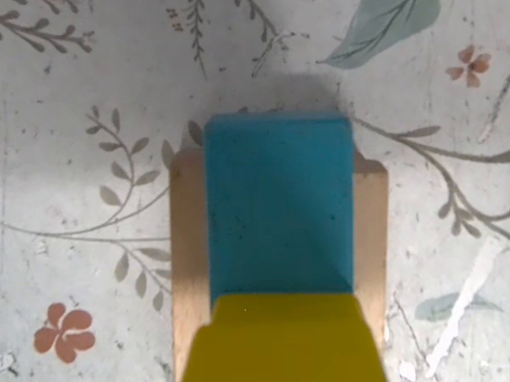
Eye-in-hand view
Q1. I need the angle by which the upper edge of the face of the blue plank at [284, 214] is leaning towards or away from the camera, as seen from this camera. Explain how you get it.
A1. Normal (right, down, forward): (-0.03, 0.23, -0.97)
Result: 16 degrees towards

